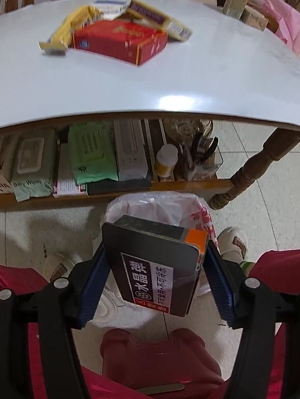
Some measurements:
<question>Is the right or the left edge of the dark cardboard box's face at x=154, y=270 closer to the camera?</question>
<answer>Right.</answer>
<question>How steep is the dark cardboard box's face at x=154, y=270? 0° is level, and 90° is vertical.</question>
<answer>56°.</answer>
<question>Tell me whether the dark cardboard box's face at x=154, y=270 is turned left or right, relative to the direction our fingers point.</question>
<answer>Left.</answer>
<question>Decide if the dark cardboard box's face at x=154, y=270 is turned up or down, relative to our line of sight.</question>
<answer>Down.</answer>
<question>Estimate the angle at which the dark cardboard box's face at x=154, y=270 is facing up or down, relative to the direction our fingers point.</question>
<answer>13° down.</answer>
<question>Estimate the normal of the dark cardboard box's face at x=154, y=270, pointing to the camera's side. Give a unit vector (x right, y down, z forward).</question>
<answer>x=-0.31, y=0.48, z=-0.82</answer>
